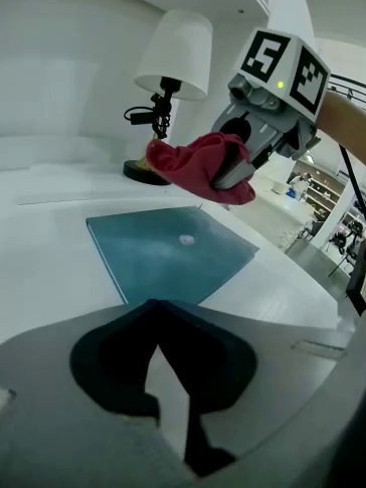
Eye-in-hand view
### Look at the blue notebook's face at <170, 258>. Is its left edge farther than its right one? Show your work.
Normal (right, down, forward): x=0.33, y=-0.76, z=-0.56
Result: No

